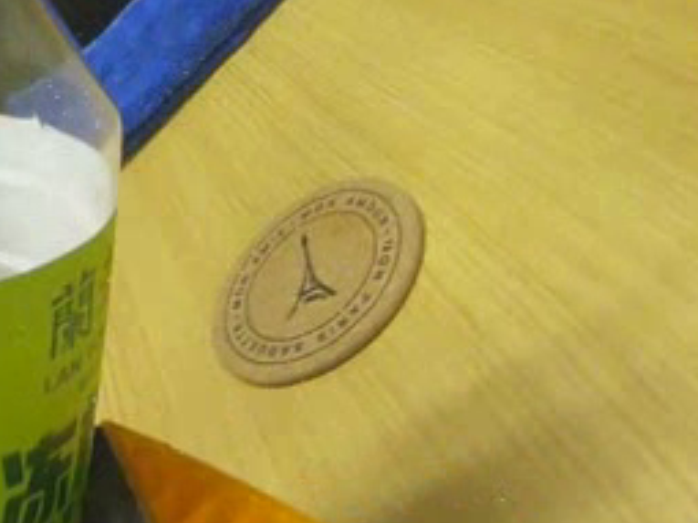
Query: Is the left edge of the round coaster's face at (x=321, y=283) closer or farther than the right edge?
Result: Farther.
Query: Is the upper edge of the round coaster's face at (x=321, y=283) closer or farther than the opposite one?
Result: Farther.
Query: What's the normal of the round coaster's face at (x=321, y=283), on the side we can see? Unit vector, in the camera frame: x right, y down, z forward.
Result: (-0.56, -0.52, -0.64)
